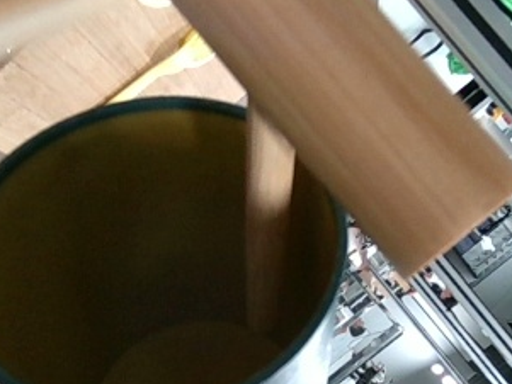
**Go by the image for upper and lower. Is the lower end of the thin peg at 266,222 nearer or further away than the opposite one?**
further away

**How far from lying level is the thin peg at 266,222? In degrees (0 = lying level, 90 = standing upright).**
15°

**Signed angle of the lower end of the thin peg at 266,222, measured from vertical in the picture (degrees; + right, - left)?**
-4

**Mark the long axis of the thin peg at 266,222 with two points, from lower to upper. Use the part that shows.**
259,330 and 274,108

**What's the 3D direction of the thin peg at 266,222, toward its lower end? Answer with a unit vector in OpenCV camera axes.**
[-0.02, 0.62, 0.79]

